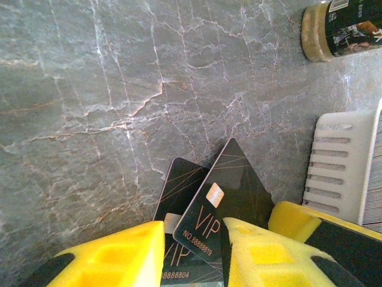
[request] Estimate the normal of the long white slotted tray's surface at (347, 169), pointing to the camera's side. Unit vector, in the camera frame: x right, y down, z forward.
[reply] (-0.86, -0.24, -0.45)
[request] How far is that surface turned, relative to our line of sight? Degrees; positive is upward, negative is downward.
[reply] 11
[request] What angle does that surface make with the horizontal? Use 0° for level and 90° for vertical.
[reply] 76 degrees
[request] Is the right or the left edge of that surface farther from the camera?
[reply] left
